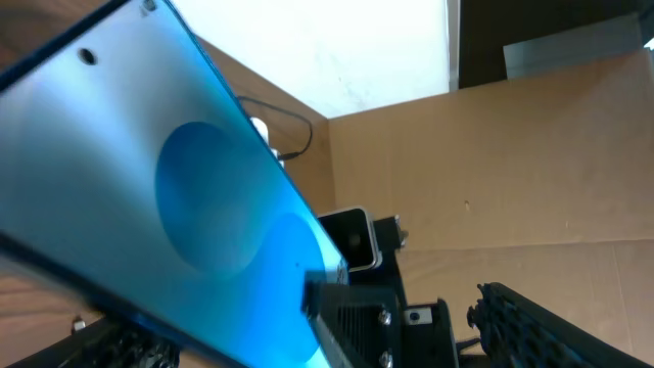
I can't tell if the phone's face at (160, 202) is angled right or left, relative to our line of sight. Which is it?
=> Right
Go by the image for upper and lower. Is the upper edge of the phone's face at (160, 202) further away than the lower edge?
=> Yes
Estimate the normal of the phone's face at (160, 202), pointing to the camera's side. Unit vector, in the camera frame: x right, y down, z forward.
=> [0.93, -0.19, -0.32]
